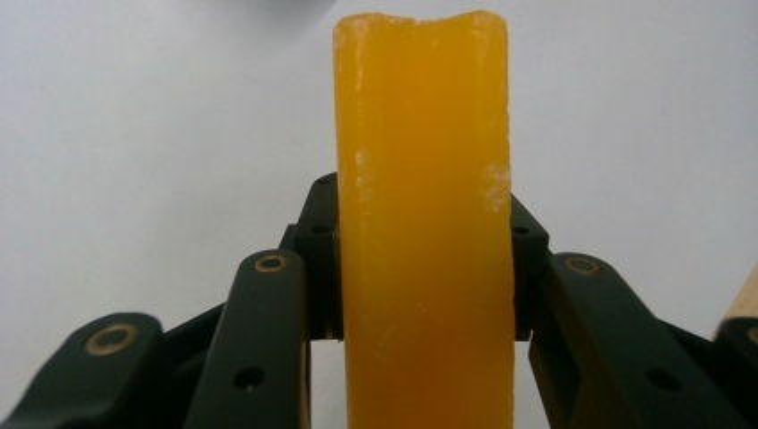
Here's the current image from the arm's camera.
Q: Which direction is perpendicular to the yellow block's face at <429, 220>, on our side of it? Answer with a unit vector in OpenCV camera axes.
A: x=0.03, y=0.05, z=-1.00
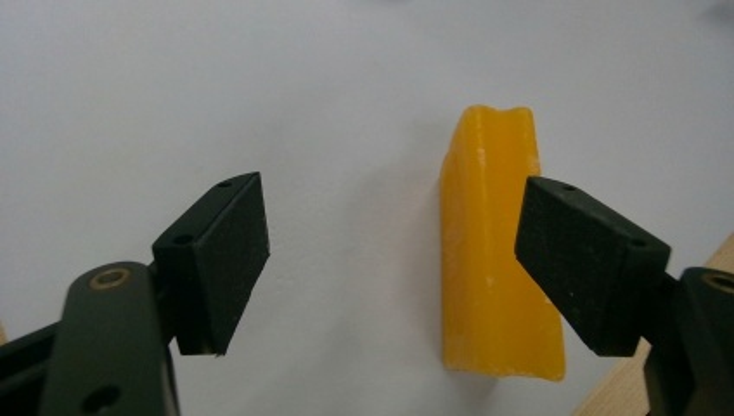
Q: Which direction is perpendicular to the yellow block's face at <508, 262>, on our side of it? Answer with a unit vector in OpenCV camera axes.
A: x=-0.04, y=-0.32, z=-0.95
